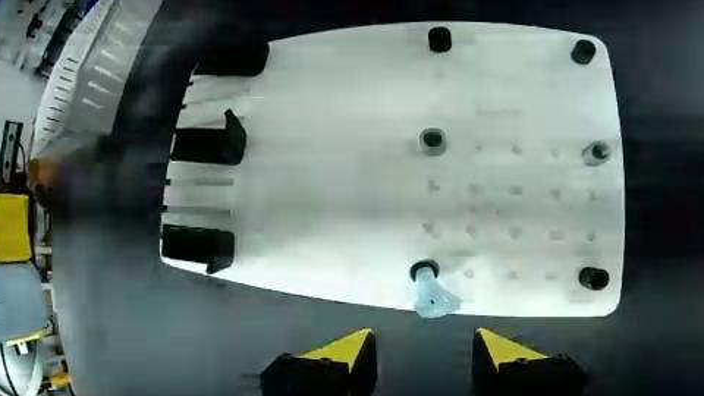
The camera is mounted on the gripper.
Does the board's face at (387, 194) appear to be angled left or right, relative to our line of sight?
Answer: left
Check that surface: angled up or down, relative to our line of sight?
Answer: up
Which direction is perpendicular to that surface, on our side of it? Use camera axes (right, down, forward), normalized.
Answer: (-0.35, -0.14, -0.93)
